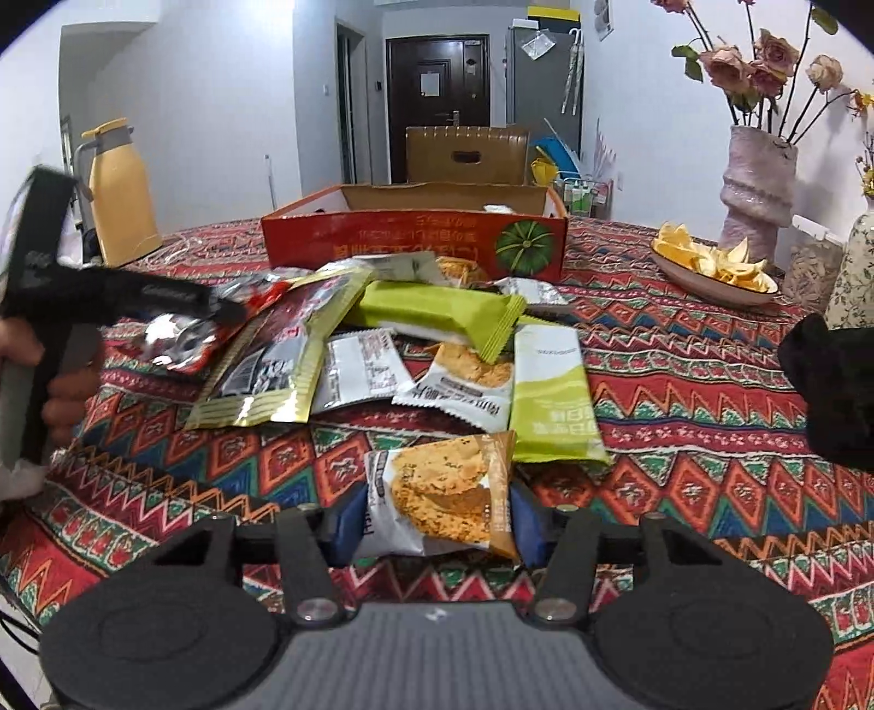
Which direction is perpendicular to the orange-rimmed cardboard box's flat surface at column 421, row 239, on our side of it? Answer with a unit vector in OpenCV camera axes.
x=-0.18, y=0.54, z=-0.82
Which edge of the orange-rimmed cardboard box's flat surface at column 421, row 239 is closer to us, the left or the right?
right
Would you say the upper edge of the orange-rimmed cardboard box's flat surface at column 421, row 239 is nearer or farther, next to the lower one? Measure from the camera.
nearer
